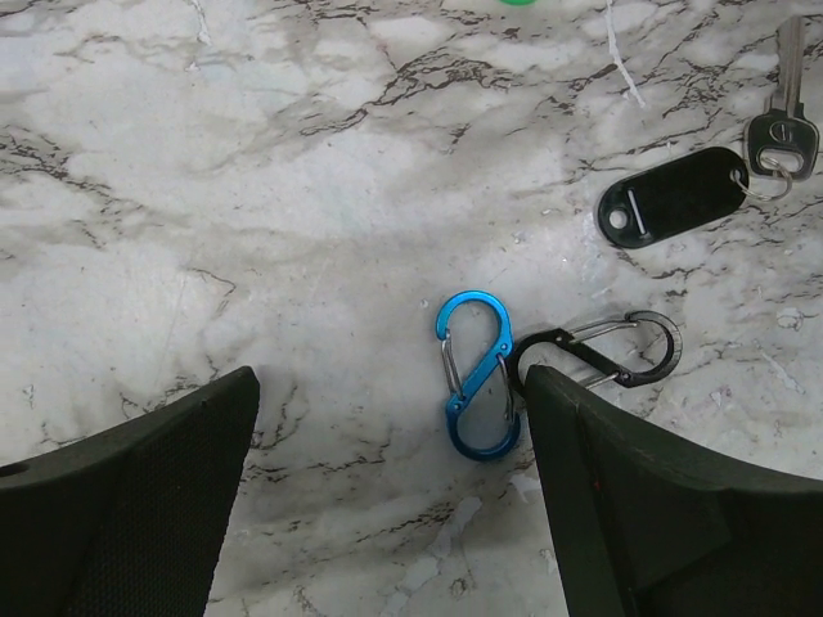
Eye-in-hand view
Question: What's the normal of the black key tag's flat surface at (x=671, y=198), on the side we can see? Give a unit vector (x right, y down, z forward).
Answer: x=0.01, y=0.05, z=-1.00

